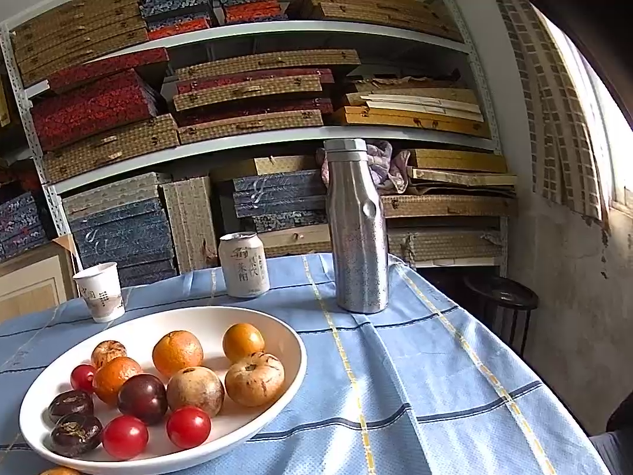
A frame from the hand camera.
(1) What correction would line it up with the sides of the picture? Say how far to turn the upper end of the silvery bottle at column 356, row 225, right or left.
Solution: Turn it 6° right.
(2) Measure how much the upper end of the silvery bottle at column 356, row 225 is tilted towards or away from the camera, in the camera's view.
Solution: 5° towards.
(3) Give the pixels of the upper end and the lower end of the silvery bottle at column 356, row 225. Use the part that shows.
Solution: column 342, row 139 and column 362, row 312
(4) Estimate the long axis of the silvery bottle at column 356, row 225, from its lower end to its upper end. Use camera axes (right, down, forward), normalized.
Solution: x=-0.08, y=-0.99, z=-0.11
